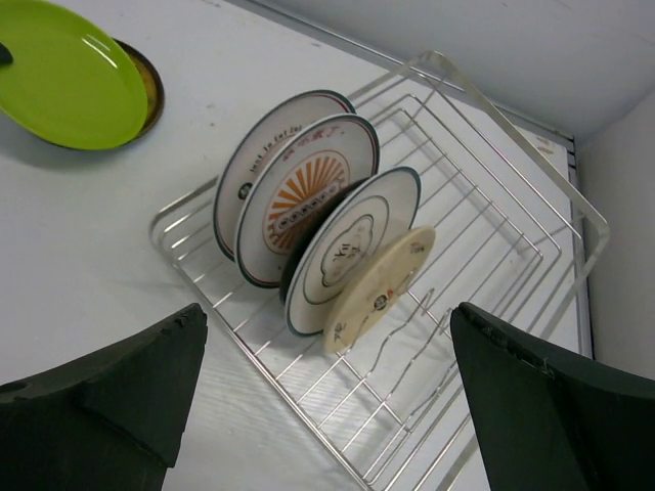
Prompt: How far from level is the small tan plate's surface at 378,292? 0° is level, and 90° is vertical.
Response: 63 deg.

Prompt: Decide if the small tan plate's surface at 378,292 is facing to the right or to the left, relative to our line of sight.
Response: To the right.

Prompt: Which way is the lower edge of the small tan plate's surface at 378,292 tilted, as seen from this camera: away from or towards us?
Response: Away from us.

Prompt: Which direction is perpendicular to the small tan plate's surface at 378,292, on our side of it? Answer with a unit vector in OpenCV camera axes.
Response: [0.63, 0.56, -0.54]

